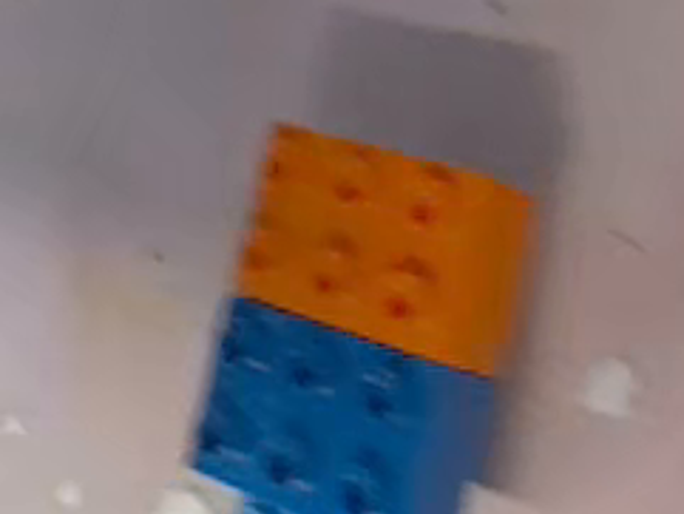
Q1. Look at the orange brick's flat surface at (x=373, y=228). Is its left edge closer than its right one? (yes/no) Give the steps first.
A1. Normal (right, down, forward): (-0.49, -0.15, -0.86)
Result: No

